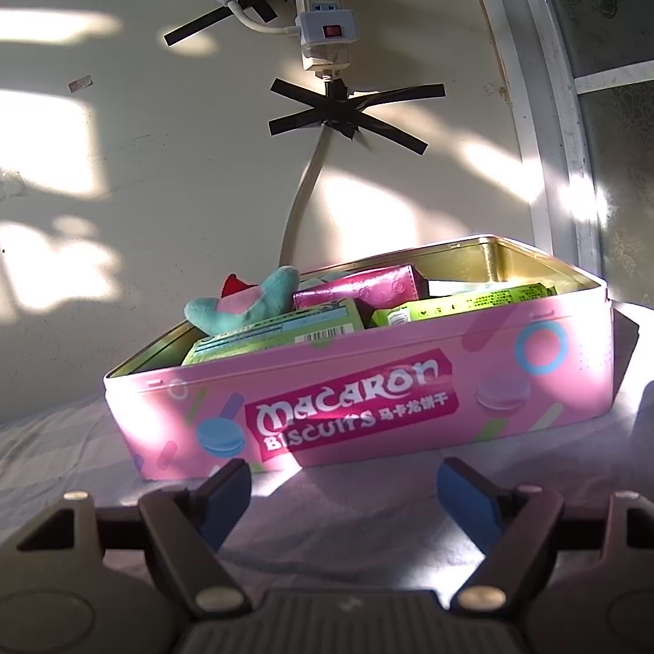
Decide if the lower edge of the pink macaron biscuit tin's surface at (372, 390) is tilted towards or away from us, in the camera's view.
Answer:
away from us
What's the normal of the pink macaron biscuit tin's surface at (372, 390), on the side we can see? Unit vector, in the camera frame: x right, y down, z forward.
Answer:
(-0.13, 0.27, -0.95)
